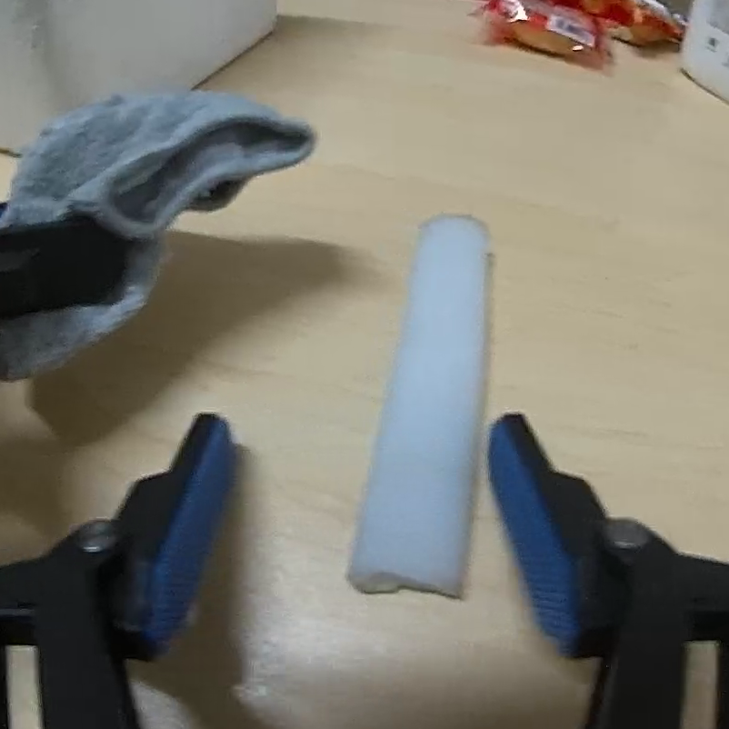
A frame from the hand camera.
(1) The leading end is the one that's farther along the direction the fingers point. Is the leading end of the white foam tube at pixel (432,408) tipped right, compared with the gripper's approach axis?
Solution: yep
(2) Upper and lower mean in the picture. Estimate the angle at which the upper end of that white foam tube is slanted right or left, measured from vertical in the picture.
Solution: right by 8°
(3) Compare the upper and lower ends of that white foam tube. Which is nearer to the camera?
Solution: lower
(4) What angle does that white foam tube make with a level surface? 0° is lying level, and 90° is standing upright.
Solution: 1°
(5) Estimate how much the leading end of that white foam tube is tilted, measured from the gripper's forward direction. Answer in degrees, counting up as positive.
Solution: 32
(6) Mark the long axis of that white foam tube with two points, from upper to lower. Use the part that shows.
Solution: (454,216) and (403,597)
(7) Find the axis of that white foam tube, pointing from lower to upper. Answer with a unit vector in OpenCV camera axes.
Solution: x=0.18, y=-0.81, z=0.56
